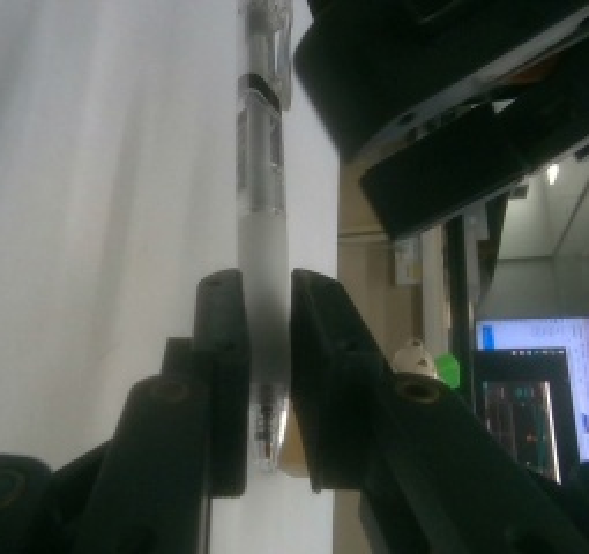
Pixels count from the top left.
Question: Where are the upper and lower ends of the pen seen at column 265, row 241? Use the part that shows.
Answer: column 261, row 0 and column 269, row 469

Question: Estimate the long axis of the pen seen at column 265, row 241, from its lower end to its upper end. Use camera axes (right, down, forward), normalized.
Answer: (-0.03, -0.95, 0.31)

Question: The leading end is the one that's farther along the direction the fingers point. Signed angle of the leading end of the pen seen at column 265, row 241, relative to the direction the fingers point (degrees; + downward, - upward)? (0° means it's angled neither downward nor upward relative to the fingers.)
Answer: -54

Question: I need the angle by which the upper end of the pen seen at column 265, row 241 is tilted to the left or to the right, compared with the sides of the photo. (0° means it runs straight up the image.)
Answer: Left by 1°

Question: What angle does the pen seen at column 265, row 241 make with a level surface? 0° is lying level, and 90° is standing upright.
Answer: 4°

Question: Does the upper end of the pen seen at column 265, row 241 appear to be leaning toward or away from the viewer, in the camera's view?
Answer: Away

